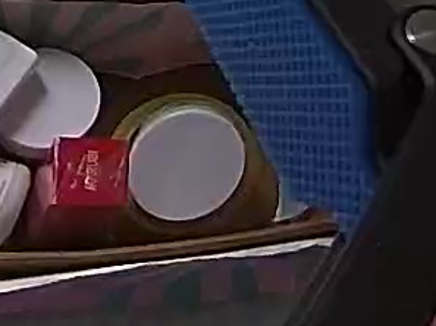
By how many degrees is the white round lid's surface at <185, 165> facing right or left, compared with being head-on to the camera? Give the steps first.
Normal (right, down, forward): (0.09, 0.16, -0.98)
Result: Right by 3 degrees

